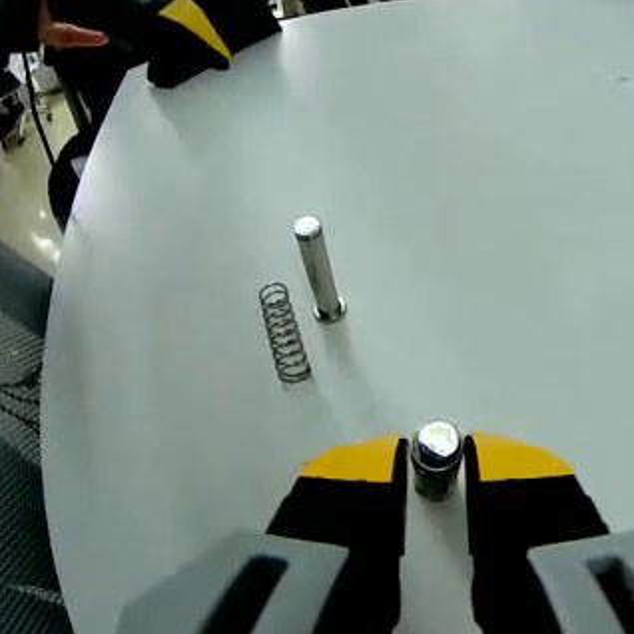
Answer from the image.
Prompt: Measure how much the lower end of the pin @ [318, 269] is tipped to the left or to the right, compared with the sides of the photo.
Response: right by 15°

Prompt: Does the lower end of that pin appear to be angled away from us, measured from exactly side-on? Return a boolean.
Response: true

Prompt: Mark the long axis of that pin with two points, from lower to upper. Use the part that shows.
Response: [334, 322] and [304, 217]

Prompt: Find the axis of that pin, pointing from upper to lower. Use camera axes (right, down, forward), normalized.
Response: (0.20, 0.57, 0.80)

